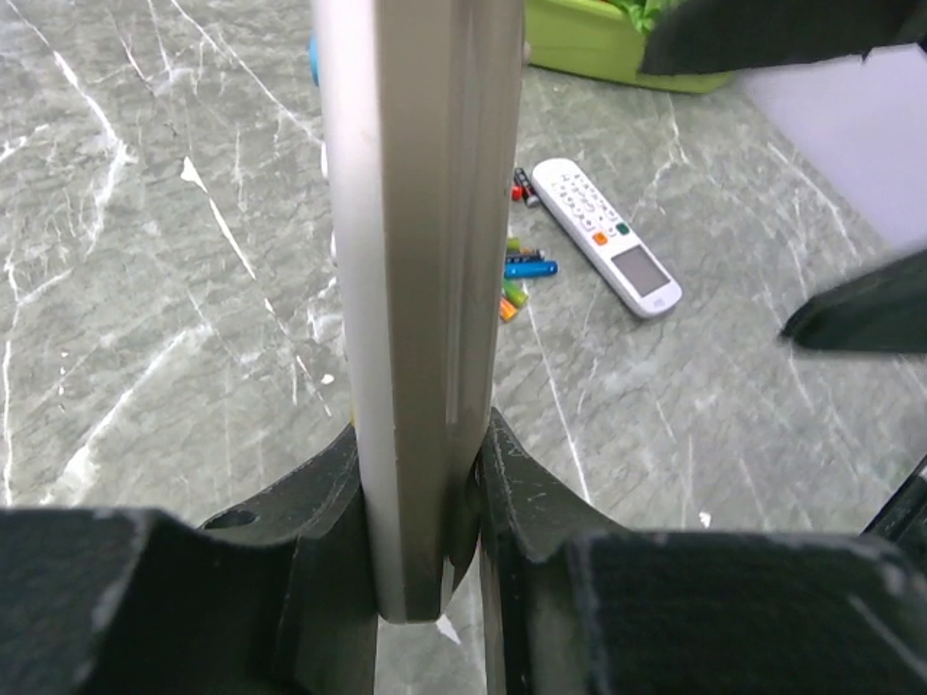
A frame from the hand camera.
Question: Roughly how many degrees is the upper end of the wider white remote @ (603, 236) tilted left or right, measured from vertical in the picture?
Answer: 39° left.

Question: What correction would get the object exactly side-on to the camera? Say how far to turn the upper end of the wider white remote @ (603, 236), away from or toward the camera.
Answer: Turn it 15° toward the camera.

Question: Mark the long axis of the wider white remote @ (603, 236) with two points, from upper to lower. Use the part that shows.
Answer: (541, 161) and (665, 312)

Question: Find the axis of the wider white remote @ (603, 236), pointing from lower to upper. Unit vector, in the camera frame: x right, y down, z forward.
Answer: (-0.56, -0.79, 0.24)

